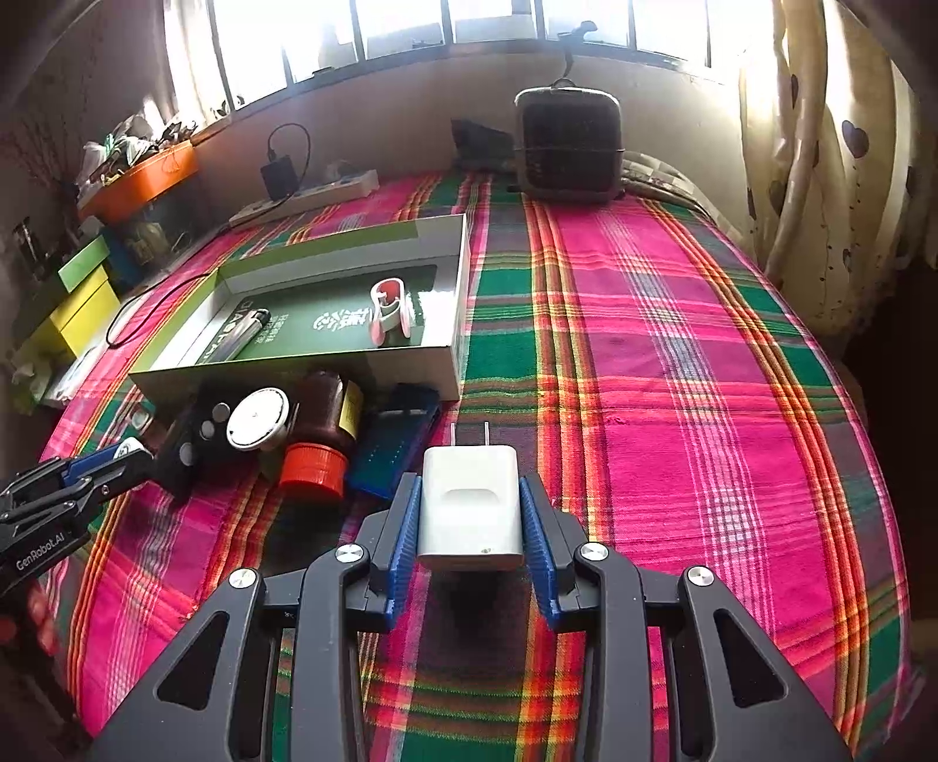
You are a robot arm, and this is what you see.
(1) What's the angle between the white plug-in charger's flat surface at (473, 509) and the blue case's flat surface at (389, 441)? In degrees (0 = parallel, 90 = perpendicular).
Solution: 6°
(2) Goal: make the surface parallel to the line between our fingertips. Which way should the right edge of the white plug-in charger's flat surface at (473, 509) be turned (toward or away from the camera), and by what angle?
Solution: Turn it away from the camera by 2°
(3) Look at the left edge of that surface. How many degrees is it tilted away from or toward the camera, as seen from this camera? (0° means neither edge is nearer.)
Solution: 0°
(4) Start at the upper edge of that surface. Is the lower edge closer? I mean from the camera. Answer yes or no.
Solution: Yes
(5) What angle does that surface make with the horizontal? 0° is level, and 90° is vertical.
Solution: 6°
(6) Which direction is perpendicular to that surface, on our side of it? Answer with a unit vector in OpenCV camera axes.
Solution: [-0.02, -0.63, -0.77]
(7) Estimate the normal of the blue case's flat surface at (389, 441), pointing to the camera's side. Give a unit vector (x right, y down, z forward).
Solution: [-0.13, -0.61, -0.78]
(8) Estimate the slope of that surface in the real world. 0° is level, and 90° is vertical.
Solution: 5°
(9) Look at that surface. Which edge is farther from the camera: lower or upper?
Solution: Upper
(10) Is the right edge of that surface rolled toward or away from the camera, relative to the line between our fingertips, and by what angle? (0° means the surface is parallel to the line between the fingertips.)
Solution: Toward by 8°
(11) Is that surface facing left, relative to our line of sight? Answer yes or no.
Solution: Yes
